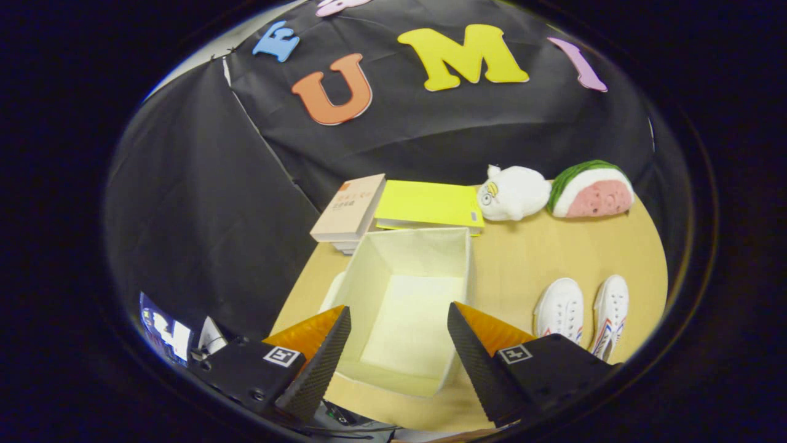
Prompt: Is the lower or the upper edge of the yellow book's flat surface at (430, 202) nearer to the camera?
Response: The lower edge.

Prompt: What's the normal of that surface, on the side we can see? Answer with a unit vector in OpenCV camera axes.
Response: x=-0.05, y=-0.64, z=-0.77

